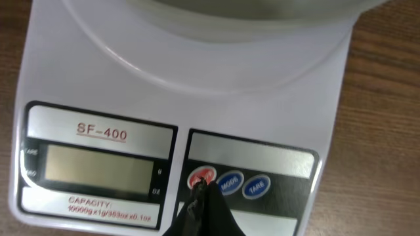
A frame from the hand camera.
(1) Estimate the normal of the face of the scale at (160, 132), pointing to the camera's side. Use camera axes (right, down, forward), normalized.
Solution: x=0.08, y=0.12, z=-0.99
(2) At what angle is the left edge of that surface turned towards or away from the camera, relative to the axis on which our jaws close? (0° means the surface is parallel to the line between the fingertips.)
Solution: towards by 5 degrees
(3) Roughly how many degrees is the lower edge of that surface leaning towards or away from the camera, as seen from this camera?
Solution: away by 11 degrees
